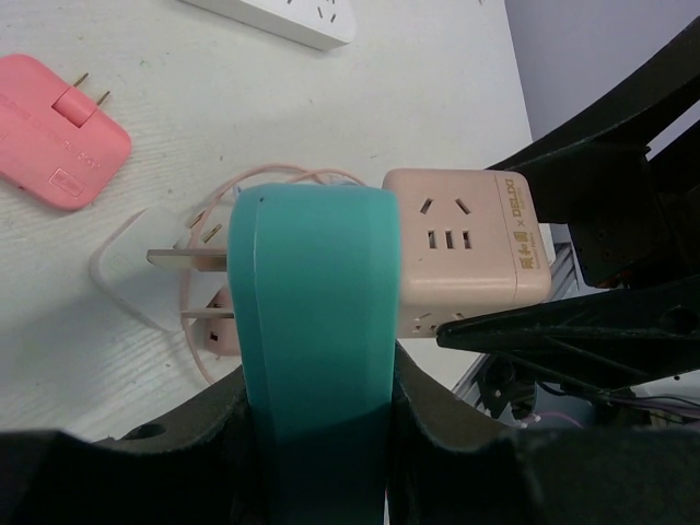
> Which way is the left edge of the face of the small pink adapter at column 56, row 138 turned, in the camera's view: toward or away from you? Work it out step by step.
Normal (right, down, forward): x=0.71, y=-0.03, z=-0.71
Result: Toward me.
